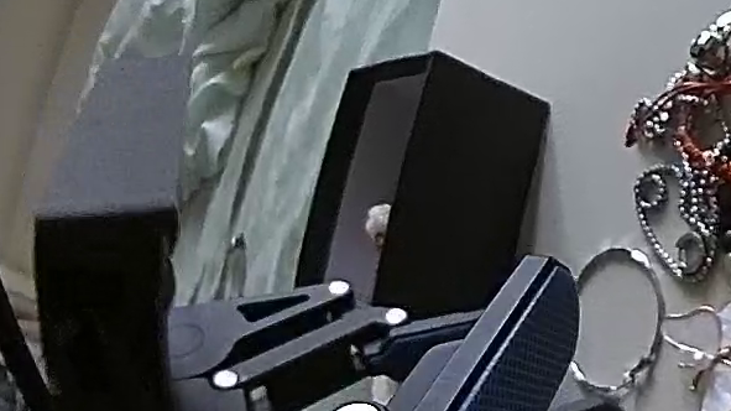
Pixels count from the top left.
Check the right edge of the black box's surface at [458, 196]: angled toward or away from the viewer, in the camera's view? away
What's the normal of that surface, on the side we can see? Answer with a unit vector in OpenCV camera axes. (0.35, 0.06, -0.94)
